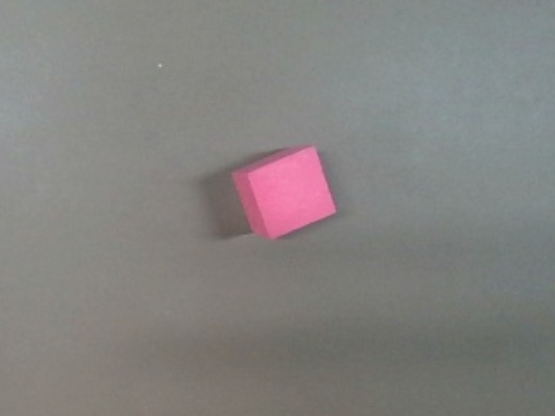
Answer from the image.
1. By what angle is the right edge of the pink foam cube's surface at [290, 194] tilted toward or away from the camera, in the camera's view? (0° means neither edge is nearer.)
15 deg away from the camera
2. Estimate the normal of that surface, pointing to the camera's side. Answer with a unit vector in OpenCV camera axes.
[0.25, 0.07, -0.97]
